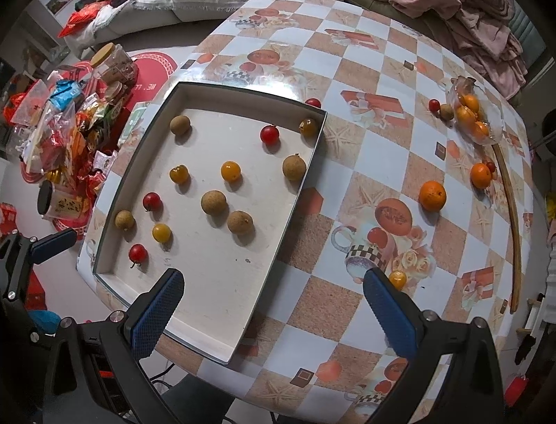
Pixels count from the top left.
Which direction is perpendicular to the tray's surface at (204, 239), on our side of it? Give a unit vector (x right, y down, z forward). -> (-0.04, -0.17, -0.98)
